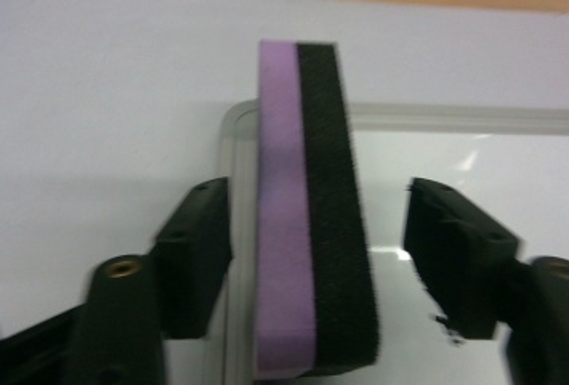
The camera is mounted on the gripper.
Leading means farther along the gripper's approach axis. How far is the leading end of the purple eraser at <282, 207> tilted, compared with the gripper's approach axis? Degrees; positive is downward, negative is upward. -41
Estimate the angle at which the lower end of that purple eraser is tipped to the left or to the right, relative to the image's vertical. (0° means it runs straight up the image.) to the right by 2 degrees
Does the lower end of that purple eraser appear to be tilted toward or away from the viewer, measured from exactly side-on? toward the viewer
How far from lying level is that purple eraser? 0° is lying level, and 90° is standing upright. 0 degrees
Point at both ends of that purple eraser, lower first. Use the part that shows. <288, 378> and <277, 42>
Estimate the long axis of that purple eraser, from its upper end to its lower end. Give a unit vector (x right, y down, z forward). x=0.03, y=0.86, z=-0.51
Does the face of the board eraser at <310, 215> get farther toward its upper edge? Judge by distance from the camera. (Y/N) Y
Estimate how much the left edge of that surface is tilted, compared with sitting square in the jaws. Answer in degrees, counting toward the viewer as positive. 3
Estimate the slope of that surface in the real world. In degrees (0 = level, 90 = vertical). 1 degree
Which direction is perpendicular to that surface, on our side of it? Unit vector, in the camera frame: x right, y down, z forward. x=0.05, y=-0.51, z=-0.86
